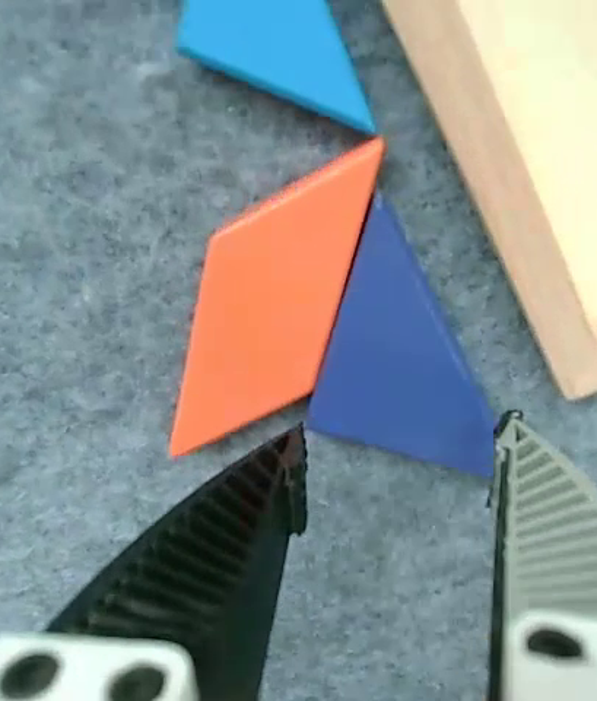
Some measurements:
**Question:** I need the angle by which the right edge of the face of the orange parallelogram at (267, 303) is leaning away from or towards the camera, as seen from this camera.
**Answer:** towards by 8 degrees

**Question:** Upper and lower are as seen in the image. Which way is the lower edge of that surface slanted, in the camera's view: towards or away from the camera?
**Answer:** away

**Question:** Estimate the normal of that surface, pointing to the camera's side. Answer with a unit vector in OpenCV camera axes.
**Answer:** x=-0.08, y=0.41, z=-0.91

